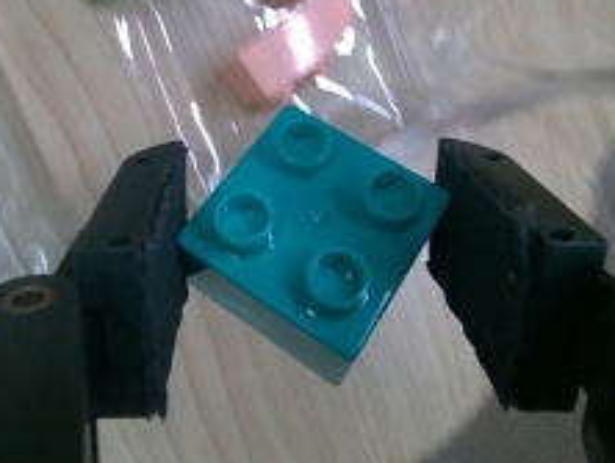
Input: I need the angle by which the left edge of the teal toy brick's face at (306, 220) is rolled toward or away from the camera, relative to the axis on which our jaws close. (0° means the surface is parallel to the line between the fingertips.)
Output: 2° toward
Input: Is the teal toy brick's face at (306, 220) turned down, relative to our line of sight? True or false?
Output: false
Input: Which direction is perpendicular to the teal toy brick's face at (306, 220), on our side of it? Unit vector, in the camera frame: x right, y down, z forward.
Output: (0.11, -0.34, -0.93)
